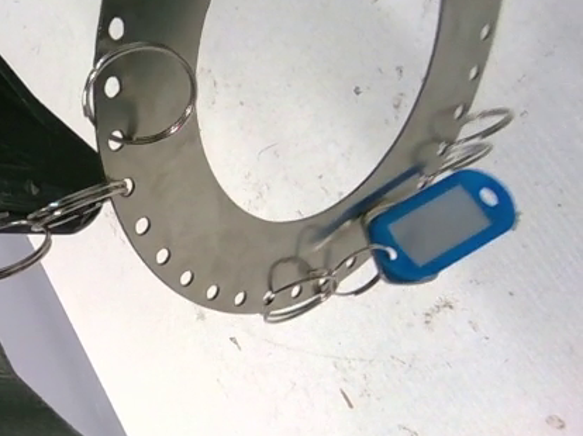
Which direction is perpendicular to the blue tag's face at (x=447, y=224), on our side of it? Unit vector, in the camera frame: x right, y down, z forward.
x=0.19, y=0.05, z=-0.98
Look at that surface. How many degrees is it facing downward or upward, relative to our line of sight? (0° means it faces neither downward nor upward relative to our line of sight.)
4° downward
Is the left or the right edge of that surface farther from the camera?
the right edge
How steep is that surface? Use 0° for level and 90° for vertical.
57°
